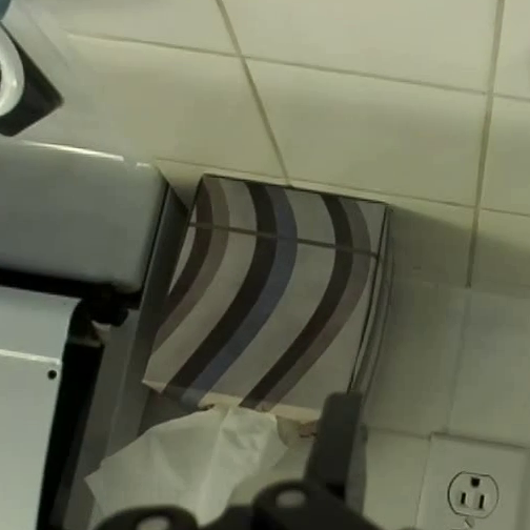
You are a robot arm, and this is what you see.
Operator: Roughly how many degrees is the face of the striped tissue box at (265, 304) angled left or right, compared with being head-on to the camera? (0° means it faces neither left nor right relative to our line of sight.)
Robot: 14° left.
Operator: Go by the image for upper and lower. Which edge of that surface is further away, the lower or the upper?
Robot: The upper edge.
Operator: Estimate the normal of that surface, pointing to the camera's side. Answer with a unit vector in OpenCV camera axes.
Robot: (-0.24, -0.33, -0.91)
